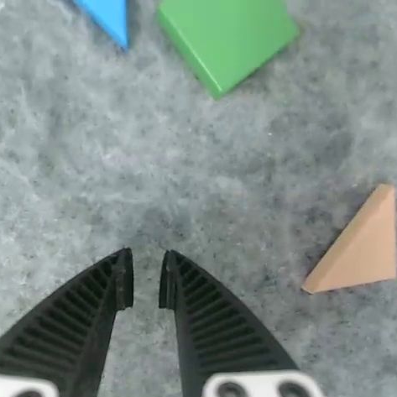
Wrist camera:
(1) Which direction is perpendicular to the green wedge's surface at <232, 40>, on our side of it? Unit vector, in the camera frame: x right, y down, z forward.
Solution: x=0.21, y=0.07, z=-0.98
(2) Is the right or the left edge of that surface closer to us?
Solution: the left edge
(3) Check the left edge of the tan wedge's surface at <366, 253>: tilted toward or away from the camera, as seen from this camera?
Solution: toward the camera
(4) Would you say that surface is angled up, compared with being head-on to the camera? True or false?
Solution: false
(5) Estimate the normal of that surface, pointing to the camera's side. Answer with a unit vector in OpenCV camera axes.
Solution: x=0.22, y=0.11, z=-0.97
